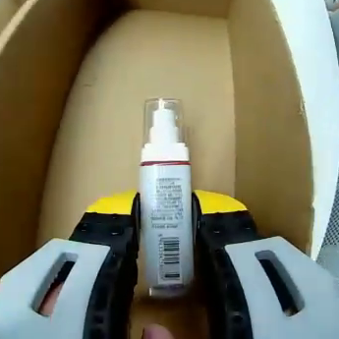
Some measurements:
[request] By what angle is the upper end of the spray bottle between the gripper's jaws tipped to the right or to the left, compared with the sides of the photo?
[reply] 1° to the left
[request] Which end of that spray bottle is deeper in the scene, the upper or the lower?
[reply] the upper end
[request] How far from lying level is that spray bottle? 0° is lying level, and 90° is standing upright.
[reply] 7°
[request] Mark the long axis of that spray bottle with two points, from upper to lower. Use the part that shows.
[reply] 164,99 and 168,297
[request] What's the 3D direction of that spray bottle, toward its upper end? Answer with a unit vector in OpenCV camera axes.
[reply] (-0.02, -0.96, 0.27)
